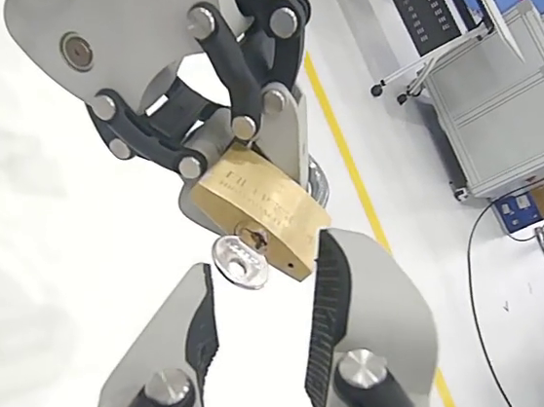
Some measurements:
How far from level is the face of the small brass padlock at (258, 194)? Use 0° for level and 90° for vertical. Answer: 23 deg
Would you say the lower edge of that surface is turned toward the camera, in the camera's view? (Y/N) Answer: Y
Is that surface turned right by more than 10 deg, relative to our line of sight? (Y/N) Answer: Y
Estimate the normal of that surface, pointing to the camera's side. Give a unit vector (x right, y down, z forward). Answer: (0.33, -0.45, -0.83)
